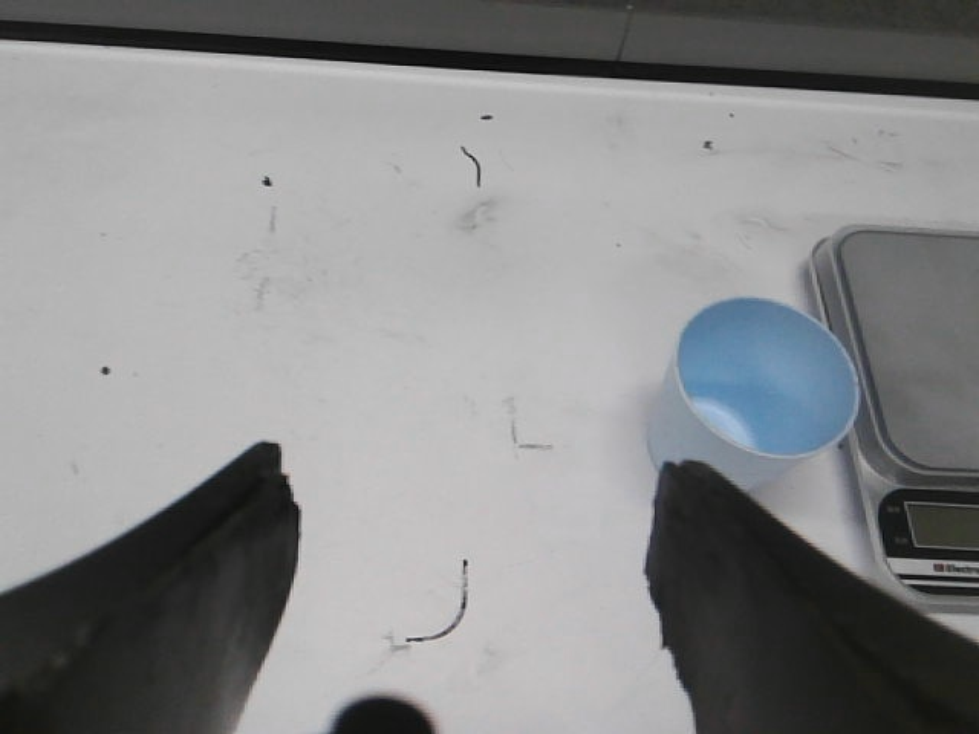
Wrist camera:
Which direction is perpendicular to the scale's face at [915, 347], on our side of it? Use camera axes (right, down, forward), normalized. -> x=0.04, y=-0.45, z=-0.89
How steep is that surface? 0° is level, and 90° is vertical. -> 3 degrees
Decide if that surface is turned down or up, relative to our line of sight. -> up
